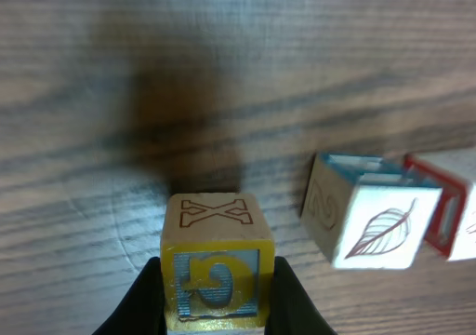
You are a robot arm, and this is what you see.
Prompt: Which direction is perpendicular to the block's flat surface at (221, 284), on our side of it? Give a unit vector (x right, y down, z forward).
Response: x=0.13, y=0.27, z=-0.95

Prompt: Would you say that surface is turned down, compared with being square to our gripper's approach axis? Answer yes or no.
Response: No.

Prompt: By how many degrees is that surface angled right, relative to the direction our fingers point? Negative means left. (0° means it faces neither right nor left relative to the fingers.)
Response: 3

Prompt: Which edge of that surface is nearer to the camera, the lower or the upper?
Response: The upper edge.

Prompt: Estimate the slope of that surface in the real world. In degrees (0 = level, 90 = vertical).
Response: 7 degrees.

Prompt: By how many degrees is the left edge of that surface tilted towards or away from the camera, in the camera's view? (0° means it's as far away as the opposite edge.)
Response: 5 degrees towards the camera.

